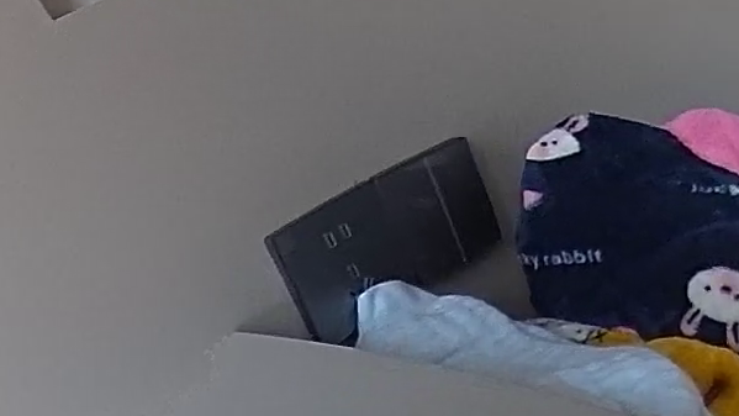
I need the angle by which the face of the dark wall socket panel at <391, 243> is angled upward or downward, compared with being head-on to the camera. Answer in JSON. {"direction": "none", "degrees": 0}
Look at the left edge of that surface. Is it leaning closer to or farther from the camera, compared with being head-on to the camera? closer
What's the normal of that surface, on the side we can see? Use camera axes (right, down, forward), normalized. (0.62, -0.04, -0.79)
